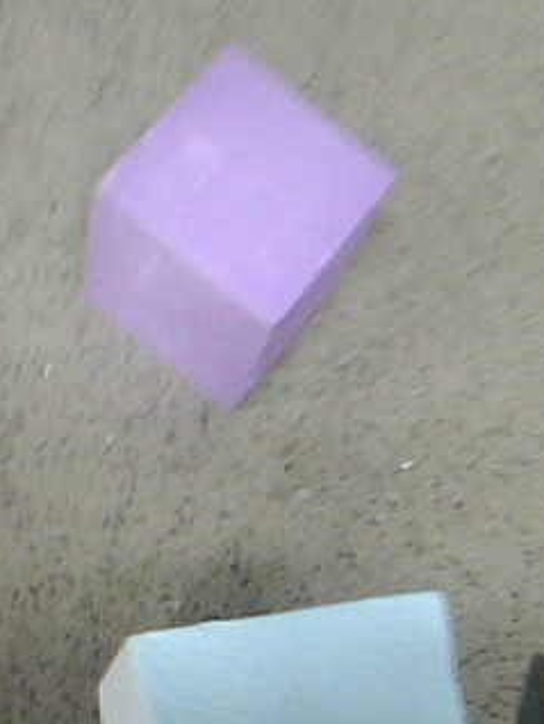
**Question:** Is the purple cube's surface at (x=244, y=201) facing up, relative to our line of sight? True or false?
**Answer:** True

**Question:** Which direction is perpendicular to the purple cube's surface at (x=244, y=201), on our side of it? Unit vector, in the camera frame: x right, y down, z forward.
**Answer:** [0.23, -0.40, -0.89]

